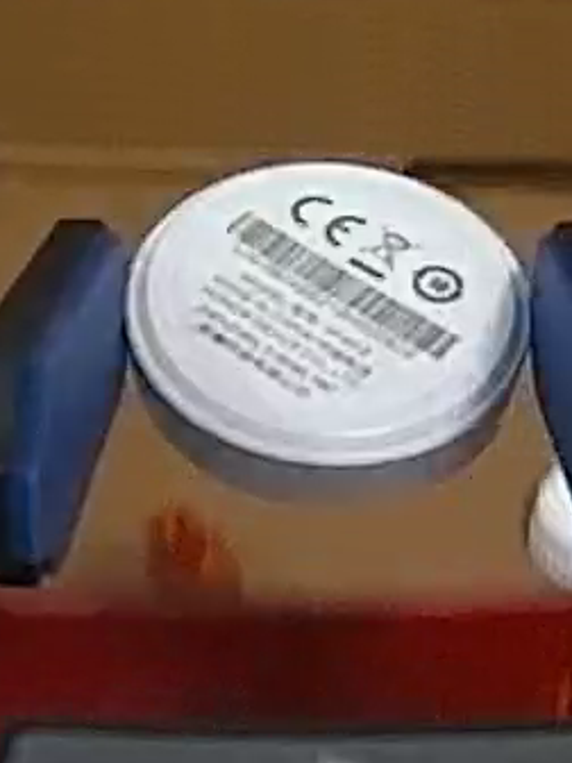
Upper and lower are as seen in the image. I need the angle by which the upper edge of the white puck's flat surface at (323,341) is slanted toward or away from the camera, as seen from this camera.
away from the camera by 37 degrees
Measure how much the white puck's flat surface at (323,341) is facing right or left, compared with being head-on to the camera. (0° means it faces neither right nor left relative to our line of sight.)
right by 2 degrees
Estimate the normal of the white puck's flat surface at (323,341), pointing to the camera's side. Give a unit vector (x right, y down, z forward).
(0.01, -0.58, -0.81)
